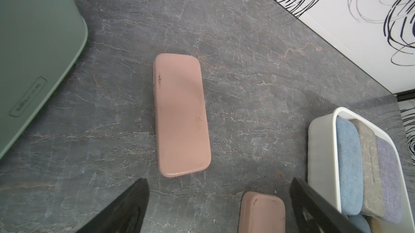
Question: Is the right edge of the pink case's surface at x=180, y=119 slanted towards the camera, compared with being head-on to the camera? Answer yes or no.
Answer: No

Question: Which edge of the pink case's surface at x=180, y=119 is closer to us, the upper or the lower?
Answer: The lower edge

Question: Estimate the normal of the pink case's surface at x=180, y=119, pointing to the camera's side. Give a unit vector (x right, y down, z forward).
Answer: x=0.32, y=-0.19, z=-0.93

